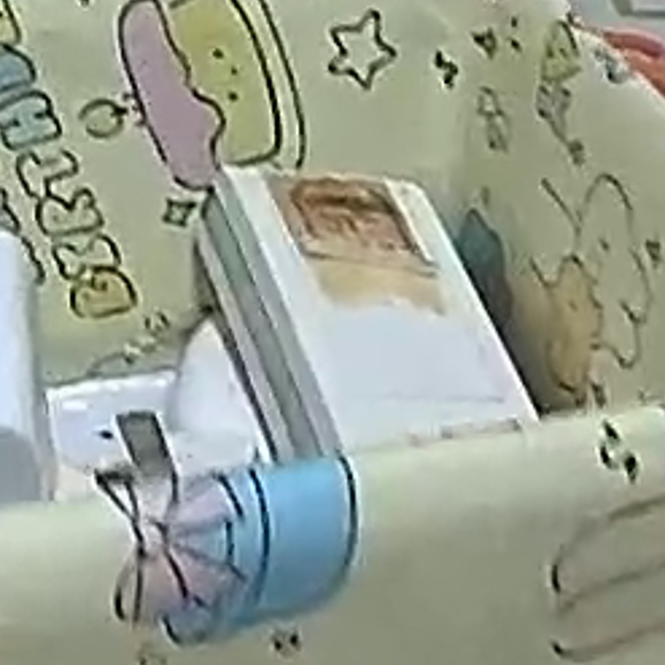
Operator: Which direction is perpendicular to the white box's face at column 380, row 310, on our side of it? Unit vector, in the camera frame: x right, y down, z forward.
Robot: (0.36, -0.70, -0.62)
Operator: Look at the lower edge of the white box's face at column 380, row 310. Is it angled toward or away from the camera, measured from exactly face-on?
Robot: toward the camera
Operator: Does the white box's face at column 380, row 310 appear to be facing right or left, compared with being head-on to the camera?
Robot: right
